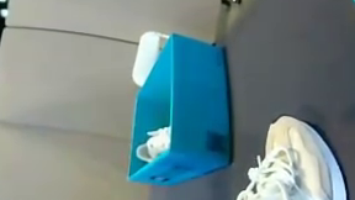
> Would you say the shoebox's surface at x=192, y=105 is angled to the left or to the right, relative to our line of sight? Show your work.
Normal (right, down, forward): x=0.39, y=-0.43, z=-0.82
Result: Right.
